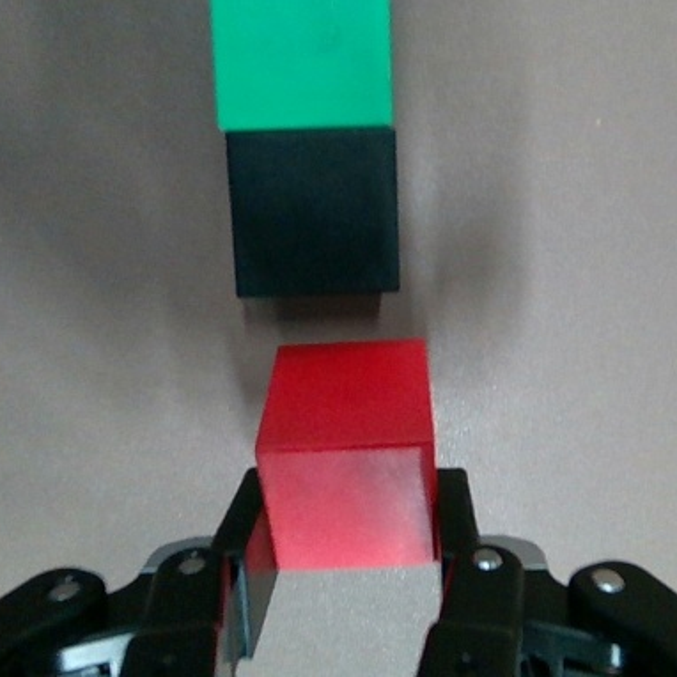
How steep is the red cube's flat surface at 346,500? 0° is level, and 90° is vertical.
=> 11°.
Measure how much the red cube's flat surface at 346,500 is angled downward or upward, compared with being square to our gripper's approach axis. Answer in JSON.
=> {"direction": "down", "degrees": 16}
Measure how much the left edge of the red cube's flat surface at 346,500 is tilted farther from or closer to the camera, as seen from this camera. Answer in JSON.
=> {"direction": "farther", "degrees": 2}
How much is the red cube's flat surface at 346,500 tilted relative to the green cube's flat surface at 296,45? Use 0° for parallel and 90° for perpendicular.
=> 14°.
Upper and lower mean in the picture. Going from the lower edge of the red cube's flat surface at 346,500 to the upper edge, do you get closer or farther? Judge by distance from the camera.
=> Closer.
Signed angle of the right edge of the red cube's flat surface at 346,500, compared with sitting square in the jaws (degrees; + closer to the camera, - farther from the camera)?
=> -1
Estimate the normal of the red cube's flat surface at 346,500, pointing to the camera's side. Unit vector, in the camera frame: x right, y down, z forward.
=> [-0.05, 0.49, -0.87]
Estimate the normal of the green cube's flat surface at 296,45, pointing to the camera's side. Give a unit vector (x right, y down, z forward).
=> [0.02, 0.27, -0.96]
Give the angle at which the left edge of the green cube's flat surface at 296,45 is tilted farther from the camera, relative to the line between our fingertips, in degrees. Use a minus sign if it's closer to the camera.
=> -5
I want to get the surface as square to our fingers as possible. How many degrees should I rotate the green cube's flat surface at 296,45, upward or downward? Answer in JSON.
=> {"turn": "up", "degrees": 2}
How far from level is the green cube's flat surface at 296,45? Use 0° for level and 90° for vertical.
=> 3°.
